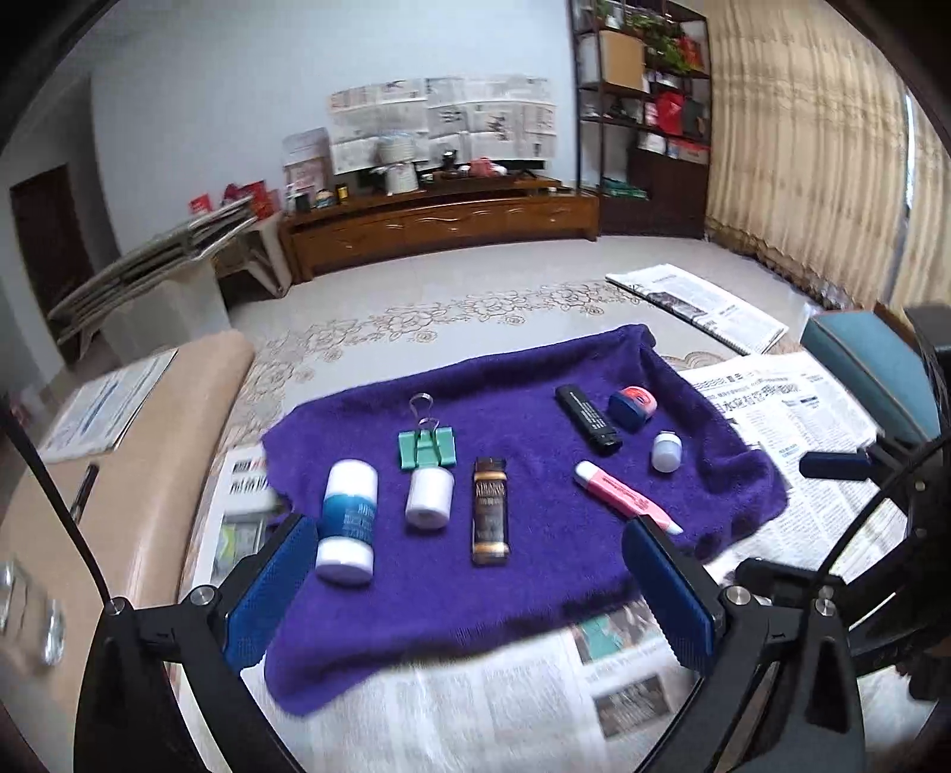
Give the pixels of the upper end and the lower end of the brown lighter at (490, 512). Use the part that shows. (490, 457) and (489, 566)
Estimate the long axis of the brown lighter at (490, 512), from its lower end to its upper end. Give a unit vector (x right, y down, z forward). [0.02, -0.64, 0.77]
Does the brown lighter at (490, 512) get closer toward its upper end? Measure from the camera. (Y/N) N
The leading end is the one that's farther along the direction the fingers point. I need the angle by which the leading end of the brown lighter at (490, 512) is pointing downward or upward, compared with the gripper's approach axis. upward by 29°
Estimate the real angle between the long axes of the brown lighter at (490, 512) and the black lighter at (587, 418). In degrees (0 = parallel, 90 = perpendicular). 19°
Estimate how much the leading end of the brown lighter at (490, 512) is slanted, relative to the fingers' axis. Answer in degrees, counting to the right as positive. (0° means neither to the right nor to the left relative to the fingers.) 3
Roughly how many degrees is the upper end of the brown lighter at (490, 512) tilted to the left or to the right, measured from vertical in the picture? 0°
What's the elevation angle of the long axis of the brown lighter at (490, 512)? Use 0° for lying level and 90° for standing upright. 1°
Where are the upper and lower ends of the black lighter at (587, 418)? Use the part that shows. (561, 384) and (613, 453)
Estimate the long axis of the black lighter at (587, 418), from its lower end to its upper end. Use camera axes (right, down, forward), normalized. [-0.31, -0.59, 0.75]
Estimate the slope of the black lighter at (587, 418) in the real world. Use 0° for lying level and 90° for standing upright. 1°
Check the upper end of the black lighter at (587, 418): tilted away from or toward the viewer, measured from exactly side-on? away from the viewer
